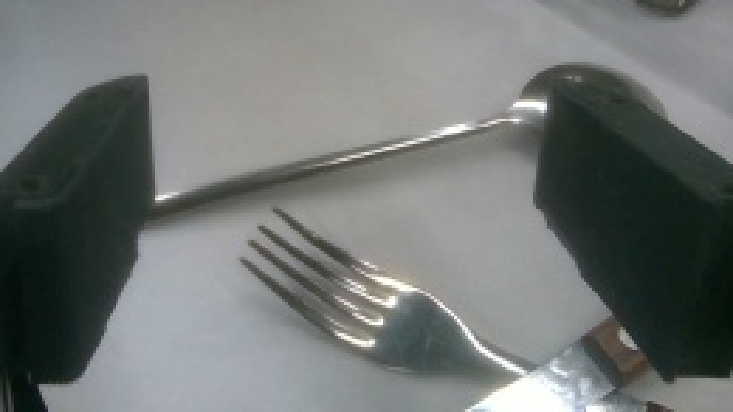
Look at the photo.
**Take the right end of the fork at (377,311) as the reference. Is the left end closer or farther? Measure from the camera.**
Farther.

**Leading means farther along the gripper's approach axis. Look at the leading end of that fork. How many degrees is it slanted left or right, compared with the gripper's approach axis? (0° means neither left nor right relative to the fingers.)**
58° left.

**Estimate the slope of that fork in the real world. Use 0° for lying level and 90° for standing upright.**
2°.

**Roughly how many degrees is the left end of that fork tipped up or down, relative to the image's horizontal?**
28° up.

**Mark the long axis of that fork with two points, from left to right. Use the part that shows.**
(248,242) and (523,387)

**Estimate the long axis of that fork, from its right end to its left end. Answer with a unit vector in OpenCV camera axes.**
[-0.88, -0.38, 0.28]

